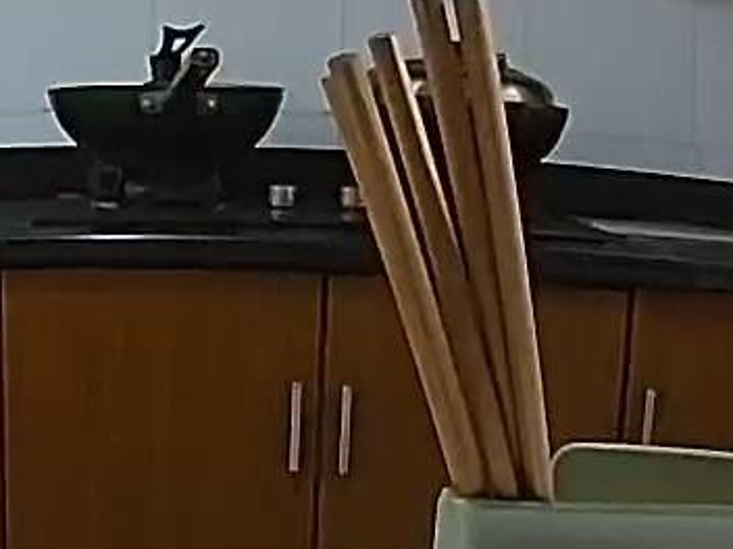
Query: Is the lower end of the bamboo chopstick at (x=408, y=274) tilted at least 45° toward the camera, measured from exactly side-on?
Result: No
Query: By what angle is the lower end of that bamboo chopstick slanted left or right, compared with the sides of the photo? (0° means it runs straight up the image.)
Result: 17° right
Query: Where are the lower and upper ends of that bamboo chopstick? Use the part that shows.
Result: (x=472, y=495) and (x=337, y=56)
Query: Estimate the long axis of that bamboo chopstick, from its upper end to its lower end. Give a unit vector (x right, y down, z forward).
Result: x=0.27, y=0.88, z=0.40
